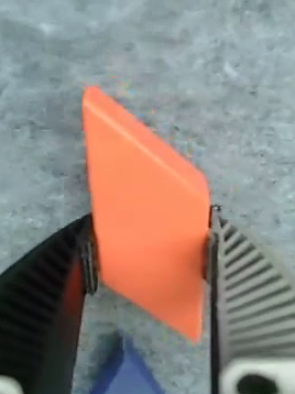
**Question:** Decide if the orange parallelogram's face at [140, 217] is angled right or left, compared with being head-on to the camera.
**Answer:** left

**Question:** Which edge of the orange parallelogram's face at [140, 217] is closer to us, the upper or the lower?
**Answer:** upper

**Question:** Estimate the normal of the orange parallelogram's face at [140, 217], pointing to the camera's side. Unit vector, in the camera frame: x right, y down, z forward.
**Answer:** (-0.14, 0.58, -0.80)

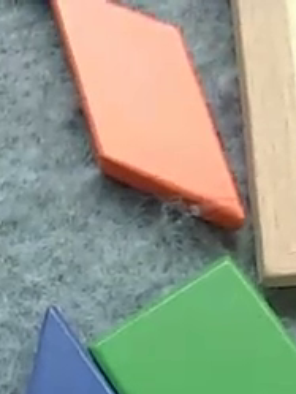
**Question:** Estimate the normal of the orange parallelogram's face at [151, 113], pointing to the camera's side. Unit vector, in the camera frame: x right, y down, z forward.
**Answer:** (0.02, -0.42, -0.91)

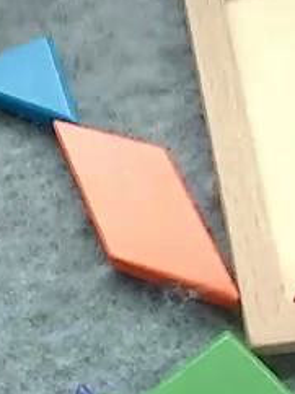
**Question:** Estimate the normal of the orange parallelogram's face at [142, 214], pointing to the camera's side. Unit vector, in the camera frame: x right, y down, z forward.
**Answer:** (-0.07, -0.48, -0.87)

